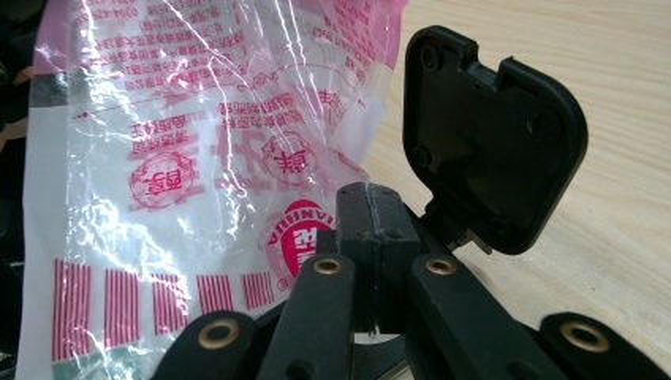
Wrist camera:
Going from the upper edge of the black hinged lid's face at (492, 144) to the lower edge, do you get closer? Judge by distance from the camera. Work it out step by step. Normal (right, down, forward): [-0.88, 0.42, -0.21]
Result: no
